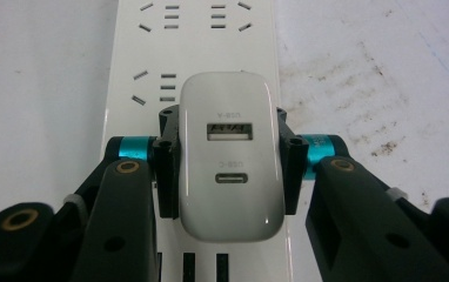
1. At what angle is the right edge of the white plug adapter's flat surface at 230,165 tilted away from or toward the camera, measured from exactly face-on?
Away from the camera by 5°.
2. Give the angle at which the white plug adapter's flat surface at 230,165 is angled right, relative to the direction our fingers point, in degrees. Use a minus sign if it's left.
-3
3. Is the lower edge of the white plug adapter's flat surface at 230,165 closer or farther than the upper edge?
Closer.
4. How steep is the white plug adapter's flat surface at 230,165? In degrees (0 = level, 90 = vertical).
2°.
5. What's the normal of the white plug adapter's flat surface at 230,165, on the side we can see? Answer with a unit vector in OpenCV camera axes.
(0.05, -0.29, -0.96)
